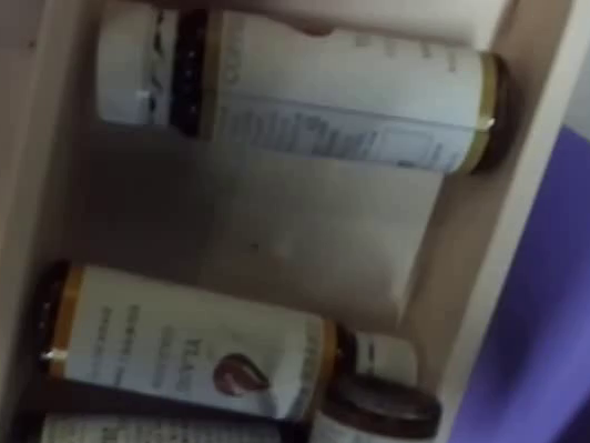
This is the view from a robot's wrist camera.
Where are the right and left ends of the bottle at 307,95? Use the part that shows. 516,124 and 97,65
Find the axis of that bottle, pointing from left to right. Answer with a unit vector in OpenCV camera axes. x=0.99, y=0.12, z=0.13
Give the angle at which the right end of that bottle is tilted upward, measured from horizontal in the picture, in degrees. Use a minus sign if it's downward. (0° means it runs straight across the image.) -8
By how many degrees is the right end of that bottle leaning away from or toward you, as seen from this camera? 7° away
